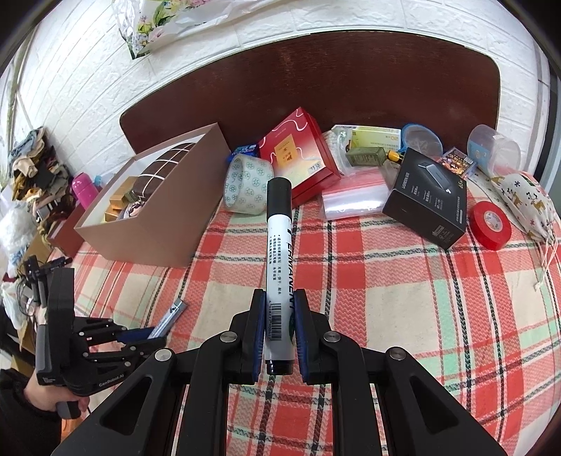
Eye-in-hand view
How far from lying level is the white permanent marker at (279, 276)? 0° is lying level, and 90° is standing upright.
12 degrees.
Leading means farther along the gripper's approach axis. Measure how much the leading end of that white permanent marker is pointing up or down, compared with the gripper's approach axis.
Up by 47 degrees.
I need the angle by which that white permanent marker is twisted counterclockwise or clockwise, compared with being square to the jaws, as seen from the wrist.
Counterclockwise by 1 degree.
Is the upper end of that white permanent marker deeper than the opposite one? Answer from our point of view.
Yes.
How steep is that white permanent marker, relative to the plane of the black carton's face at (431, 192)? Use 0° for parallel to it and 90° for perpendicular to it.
1 degree.
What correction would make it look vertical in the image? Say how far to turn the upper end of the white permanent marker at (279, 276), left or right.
0 degrees.
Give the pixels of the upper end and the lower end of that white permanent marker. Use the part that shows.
(279, 177) and (280, 375)
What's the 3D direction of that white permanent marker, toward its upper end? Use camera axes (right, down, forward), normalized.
(-0.01, -0.86, 0.51)
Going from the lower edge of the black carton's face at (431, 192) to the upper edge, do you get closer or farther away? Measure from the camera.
Farther away.
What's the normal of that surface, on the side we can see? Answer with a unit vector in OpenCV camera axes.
(-0.07, -0.52, -0.85)
